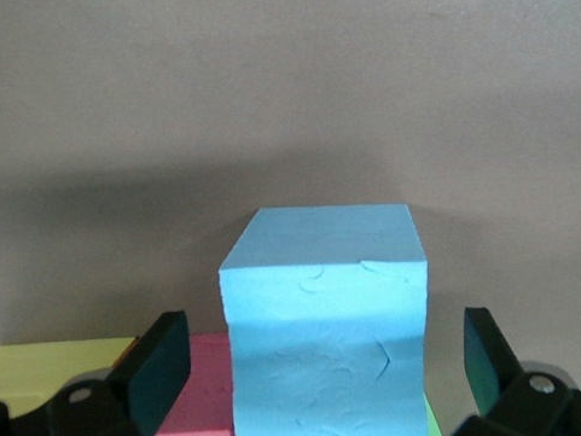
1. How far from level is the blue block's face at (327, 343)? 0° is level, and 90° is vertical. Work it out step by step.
Normal (right, down, forward): [-0.15, 0.31, -0.94]
Up: [-0.14, 0.32, -0.94]
Result: 1 deg
